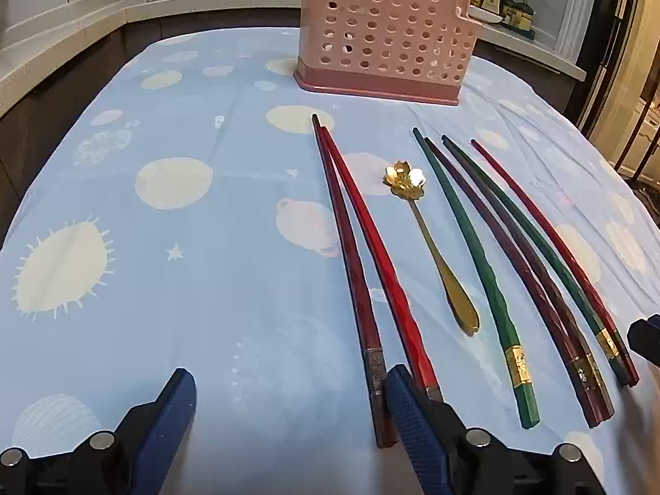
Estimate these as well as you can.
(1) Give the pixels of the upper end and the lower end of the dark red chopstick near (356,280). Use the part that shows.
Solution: (313,114) and (387,447)
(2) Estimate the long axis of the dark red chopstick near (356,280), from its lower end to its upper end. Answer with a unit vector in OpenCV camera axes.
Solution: (-0.14, -0.74, 0.66)
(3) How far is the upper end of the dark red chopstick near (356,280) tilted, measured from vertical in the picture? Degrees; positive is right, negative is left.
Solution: -12
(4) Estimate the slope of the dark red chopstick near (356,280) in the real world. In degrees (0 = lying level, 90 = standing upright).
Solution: 1 degree
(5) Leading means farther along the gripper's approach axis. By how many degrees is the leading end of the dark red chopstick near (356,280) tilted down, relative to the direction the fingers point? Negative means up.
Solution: -38
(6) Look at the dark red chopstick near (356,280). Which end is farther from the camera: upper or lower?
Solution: Upper
